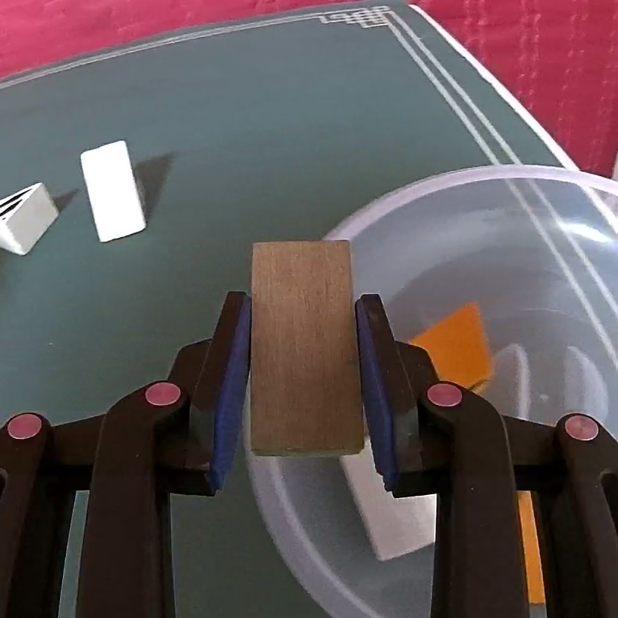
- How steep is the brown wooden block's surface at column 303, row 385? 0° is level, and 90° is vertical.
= 17°
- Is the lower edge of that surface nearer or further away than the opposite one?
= nearer
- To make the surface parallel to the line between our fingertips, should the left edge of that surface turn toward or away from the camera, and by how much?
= turn it 5° toward the camera
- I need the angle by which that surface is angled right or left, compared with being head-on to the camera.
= 5° left
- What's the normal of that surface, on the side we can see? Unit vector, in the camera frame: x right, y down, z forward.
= [-0.07, -0.32, -0.94]
